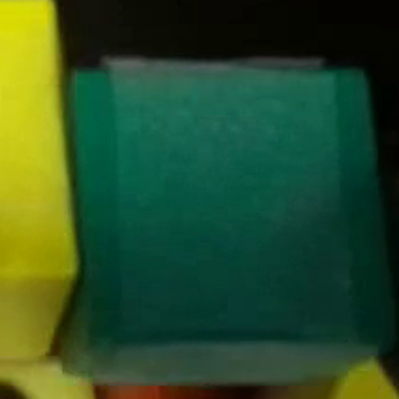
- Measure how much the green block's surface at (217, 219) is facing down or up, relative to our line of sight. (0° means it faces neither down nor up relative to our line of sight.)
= 18° up.
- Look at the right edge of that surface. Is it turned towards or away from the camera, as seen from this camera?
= Away.
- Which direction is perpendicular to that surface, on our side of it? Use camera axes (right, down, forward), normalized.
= (0.16, -0.32, -0.93)
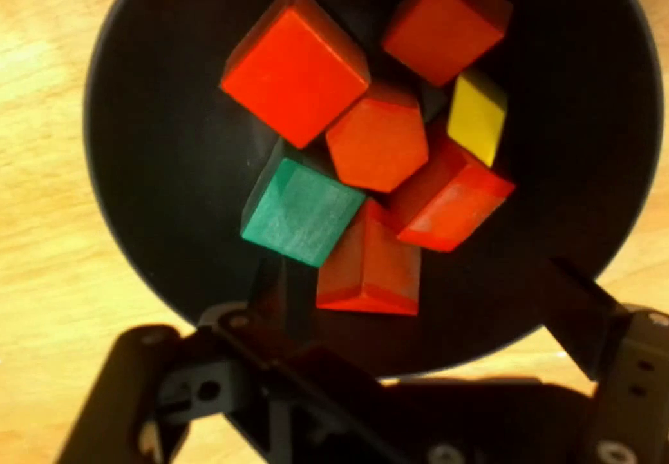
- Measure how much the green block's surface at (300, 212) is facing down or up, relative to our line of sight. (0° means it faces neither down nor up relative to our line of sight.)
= 29° down.
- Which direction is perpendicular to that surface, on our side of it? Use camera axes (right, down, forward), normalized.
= (0.12, 0.52, -0.84)
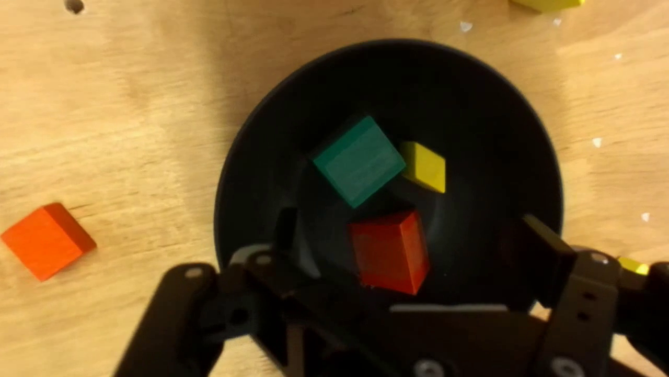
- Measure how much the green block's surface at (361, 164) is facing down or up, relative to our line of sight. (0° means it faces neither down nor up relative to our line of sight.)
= 7° down.
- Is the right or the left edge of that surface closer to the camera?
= Left.
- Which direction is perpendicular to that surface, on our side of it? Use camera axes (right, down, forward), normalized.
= (0.18, 0.17, -0.97)
